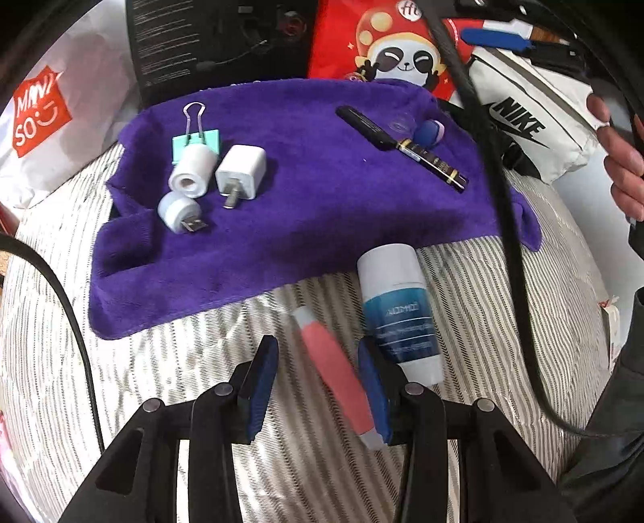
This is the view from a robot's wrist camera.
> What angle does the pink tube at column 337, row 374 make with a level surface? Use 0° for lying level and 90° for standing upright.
3 degrees
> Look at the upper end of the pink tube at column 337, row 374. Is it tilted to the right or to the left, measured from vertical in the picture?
left
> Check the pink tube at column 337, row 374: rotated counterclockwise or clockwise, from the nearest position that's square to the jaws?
CCW
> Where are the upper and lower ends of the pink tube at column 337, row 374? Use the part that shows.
column 301, row 306 and column 374, row 440
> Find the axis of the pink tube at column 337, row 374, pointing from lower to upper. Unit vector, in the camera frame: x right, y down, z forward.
x=-0.47, y=-0.79, z=0.39
